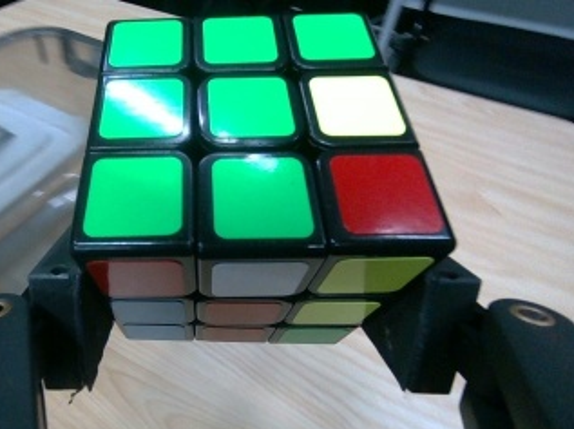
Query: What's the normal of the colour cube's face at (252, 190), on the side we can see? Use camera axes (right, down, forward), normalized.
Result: [0.16, -0.43, -0.89]
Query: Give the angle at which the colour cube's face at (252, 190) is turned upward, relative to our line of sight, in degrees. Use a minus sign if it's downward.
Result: 29
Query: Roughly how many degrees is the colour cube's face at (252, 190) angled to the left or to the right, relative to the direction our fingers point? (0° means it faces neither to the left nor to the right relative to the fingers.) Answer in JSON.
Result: {"direction": "left", "degrees": 4}
